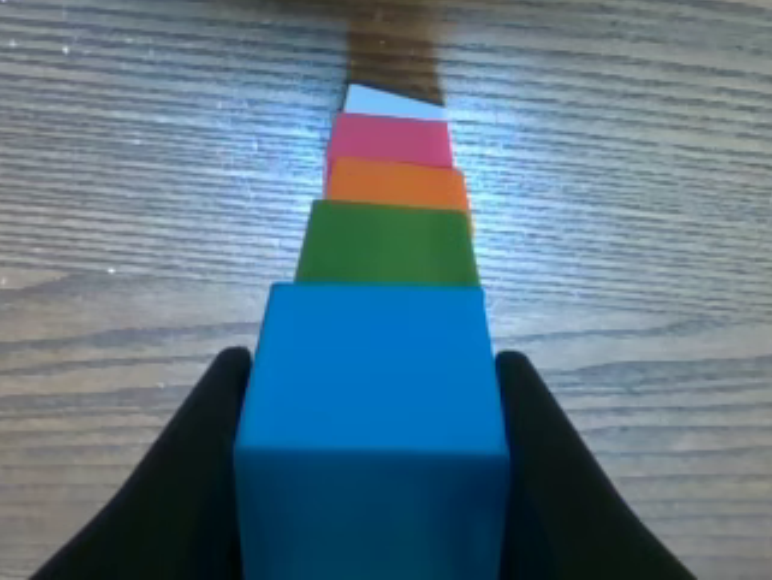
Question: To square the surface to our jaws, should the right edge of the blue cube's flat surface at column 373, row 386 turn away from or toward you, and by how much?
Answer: turn it toward me by 1°

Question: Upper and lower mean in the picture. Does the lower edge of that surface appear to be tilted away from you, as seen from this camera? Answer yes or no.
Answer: no

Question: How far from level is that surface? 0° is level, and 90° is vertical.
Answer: 77°

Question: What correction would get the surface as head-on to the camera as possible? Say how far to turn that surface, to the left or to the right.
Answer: turn it to the left by 3°

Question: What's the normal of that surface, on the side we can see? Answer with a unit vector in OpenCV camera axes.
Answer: x=0.04, y=-0.73, z=-0.68

